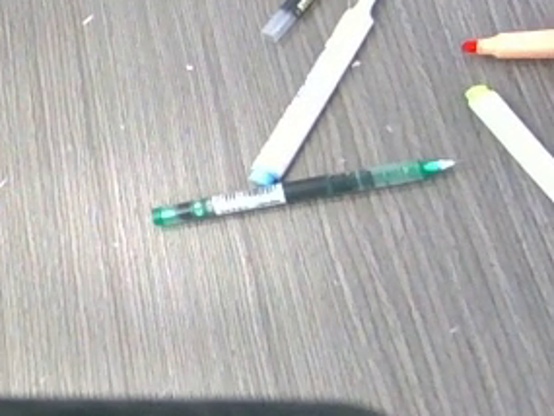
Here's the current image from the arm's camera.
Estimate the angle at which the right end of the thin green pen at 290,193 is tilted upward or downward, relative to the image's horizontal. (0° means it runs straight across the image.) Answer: 10° up
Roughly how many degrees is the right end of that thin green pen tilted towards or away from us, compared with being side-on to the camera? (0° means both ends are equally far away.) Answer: 4° towards
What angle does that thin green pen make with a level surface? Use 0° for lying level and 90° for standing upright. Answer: 0°
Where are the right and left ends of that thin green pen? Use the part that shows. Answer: 454,164 and 152,218
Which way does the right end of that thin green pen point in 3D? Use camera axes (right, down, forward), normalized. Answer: [0.97, -0.21, -0.09]
